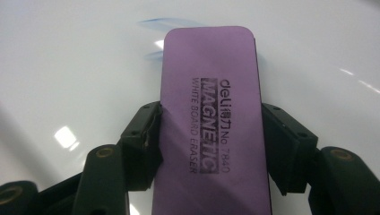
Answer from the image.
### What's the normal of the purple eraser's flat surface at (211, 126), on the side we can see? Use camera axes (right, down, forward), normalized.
x=-0.08, y=-0.23, z=-0.97

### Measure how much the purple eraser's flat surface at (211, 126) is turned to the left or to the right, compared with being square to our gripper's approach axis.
Left by 6 degrees

